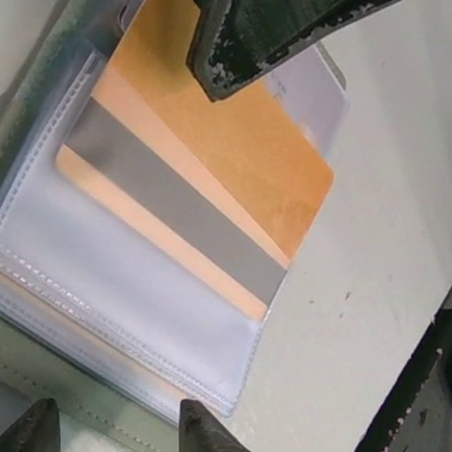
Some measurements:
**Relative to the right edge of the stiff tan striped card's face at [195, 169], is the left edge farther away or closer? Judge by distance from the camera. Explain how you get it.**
Normal (right, down, forward): x=0.70, y=0.03, z=-0.71
Result: closer

